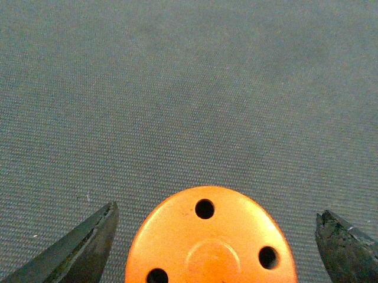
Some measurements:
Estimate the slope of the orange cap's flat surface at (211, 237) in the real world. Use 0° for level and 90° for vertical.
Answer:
6 degrees
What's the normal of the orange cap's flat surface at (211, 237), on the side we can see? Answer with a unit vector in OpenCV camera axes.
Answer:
(-0.04, -0.43, -0.90)
